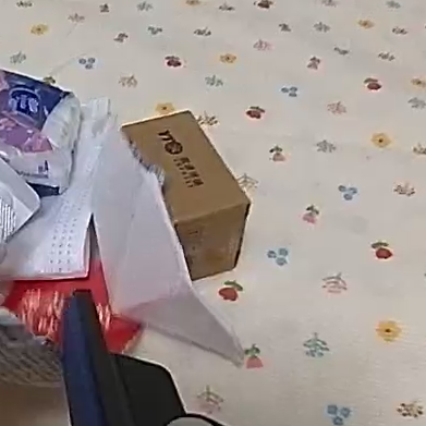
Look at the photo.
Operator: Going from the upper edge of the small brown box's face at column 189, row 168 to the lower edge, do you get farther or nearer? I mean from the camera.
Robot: nearer
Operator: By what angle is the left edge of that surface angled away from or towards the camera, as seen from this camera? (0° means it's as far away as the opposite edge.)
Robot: towards the camera by 7°
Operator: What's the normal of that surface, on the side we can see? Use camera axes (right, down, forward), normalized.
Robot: [0.12, -0.67, -0.74]
